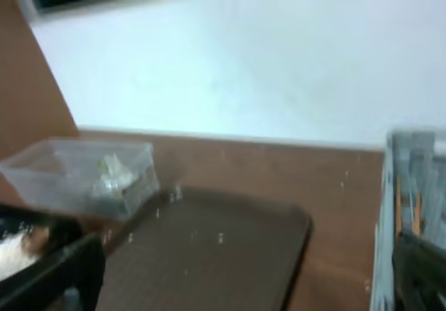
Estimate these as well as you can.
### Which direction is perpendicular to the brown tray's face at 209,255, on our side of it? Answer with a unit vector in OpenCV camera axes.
x=-0.18, y=-0.86, z=-0.47

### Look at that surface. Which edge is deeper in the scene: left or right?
left

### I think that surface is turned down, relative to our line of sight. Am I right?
no

